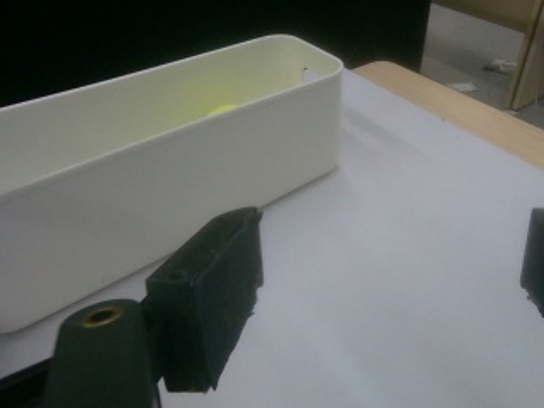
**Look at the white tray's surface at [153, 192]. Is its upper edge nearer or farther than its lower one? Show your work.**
Normal (right, down, forward): (0.52, 0.53, -0.67)
Result: Nearer.

